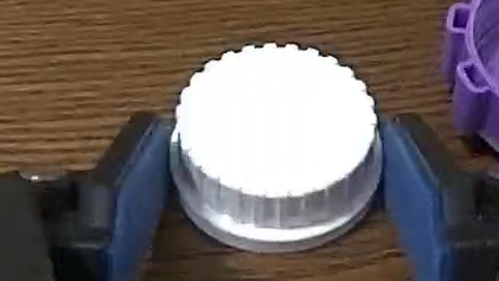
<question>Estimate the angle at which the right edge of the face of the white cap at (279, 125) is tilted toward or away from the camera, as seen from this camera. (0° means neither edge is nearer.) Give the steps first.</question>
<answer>Normal (right, down, forward): (-0.03, -0.63, -0.77)
Result: 0 degrees.</answer>
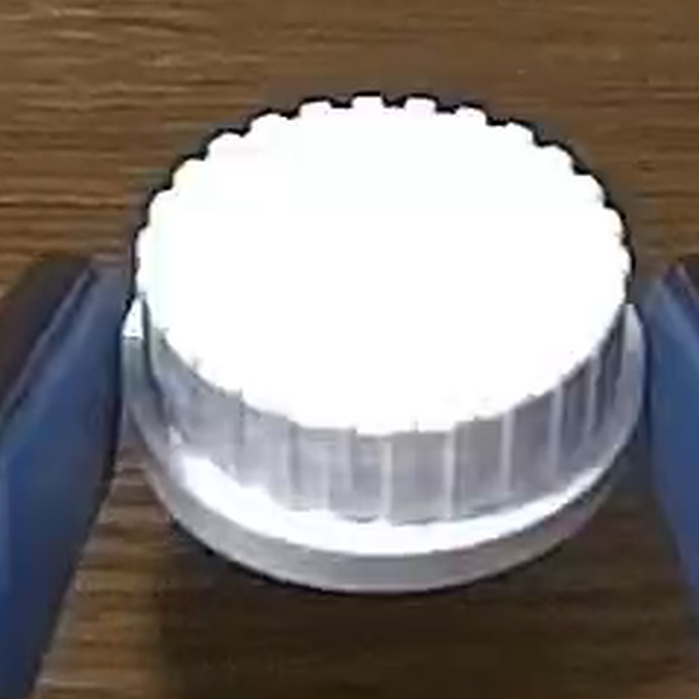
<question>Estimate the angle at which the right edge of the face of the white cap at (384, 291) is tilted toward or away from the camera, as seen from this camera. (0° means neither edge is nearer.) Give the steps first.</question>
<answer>Normal (right, down, forward): (-0.03, -0.73, -0.69)
Result: Toward by 2 degrees.</answer>
